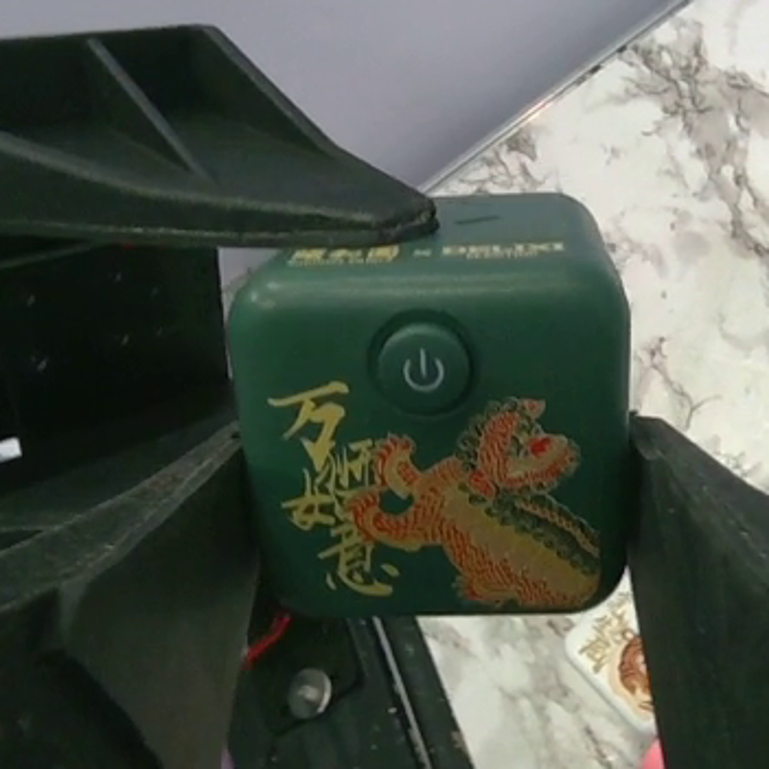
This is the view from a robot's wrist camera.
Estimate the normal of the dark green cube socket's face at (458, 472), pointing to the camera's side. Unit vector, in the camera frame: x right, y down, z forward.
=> x=-0.13, y=0.36, z=-0.93
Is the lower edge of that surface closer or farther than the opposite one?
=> Farther
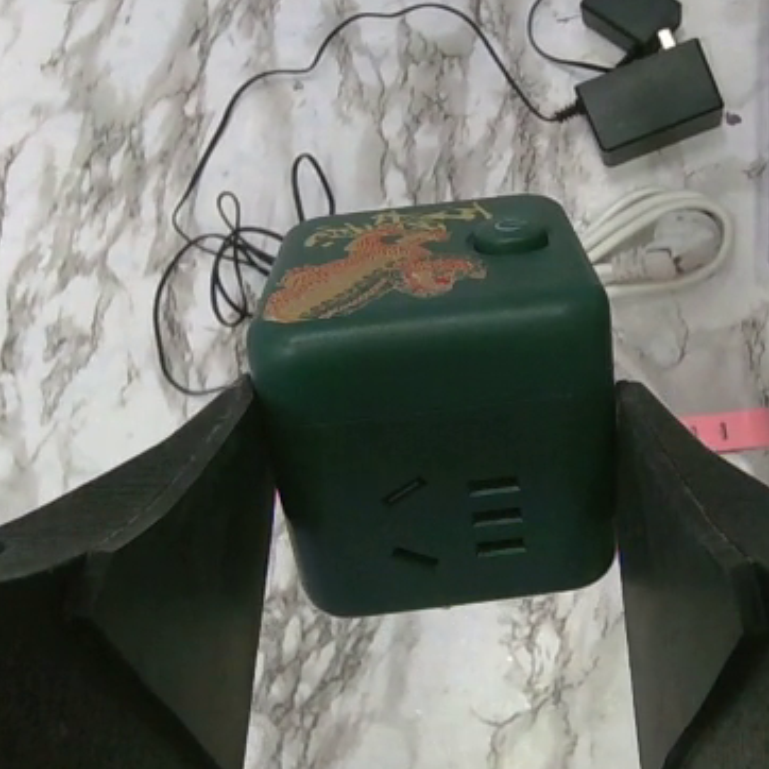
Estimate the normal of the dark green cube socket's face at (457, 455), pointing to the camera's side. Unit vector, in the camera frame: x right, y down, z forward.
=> x=-0.03, y=0.50, z=-0.87
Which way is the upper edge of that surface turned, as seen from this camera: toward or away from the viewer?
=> Toward
